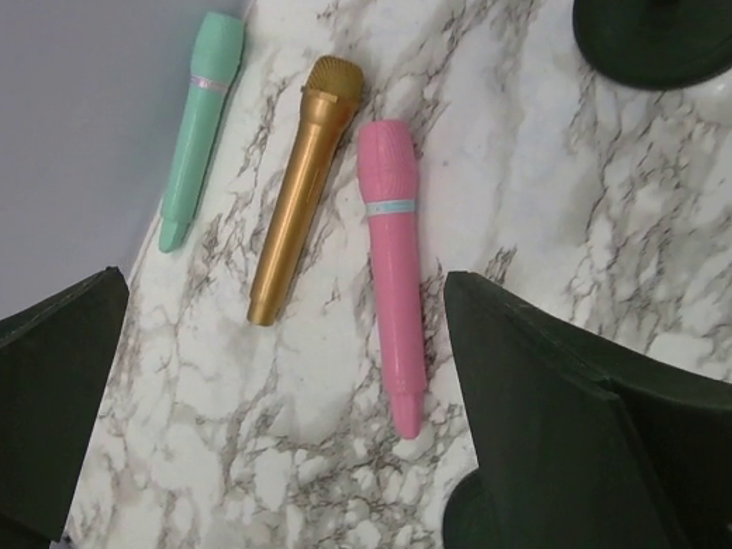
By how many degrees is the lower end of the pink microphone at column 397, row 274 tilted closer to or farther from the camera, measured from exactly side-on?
6 degrees farther
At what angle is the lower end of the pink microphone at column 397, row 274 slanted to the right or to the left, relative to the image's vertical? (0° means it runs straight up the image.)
4 degrees right
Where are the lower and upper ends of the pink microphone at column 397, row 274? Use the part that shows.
column 408, row 438 and column 386, row 120
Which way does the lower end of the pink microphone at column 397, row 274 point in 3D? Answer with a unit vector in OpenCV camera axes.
(0.06, 0.99, 0.09)
